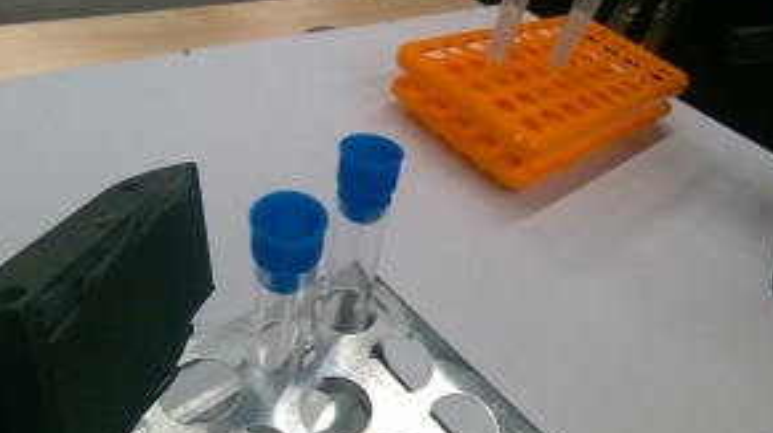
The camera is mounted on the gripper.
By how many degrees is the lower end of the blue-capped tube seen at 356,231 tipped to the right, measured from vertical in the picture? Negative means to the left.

-8

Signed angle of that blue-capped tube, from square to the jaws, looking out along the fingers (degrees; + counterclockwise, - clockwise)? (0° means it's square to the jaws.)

-11

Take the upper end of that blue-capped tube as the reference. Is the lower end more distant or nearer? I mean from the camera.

More distant

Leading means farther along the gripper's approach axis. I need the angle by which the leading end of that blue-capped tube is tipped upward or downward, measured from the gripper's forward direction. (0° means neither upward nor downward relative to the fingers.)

68° down

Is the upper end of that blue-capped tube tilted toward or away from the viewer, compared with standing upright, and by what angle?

3° toward

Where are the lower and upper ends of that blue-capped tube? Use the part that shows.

342,332 and 371,134

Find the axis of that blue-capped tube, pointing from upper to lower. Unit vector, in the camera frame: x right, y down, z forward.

(-0.13, 0.71, 0.69)

